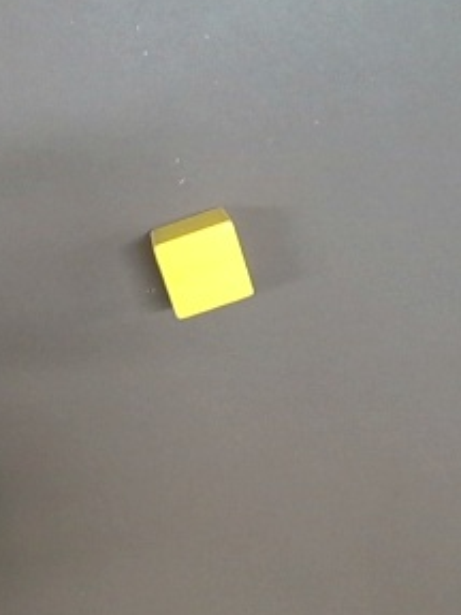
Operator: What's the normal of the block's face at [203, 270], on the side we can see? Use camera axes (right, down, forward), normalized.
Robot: (0.11, 0.23, -0.97)
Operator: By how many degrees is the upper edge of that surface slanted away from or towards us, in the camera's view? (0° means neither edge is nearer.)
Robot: 11° towards us.
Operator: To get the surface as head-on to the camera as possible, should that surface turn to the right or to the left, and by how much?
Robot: Turn it 4° to the left.
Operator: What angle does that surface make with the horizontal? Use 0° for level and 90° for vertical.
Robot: 3°.
